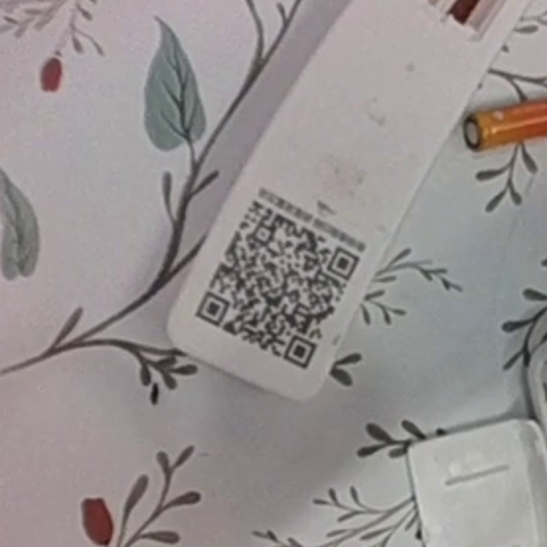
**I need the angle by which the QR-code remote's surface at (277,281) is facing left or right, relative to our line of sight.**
7° right.

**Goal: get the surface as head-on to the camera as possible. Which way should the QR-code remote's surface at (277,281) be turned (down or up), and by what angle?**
Turn it 2° down.

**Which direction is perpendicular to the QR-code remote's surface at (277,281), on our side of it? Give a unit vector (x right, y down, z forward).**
[0.11, -0.05, -0.99]

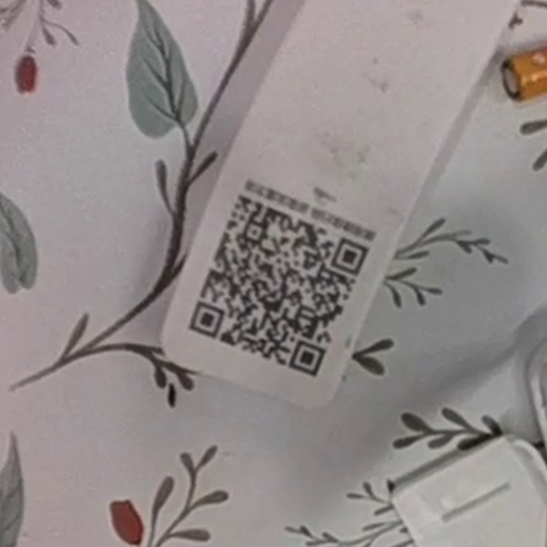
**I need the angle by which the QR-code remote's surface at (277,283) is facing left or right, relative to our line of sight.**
3° left.

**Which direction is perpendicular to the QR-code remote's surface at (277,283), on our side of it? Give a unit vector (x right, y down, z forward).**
[-0.07, 0.09, -0.99]

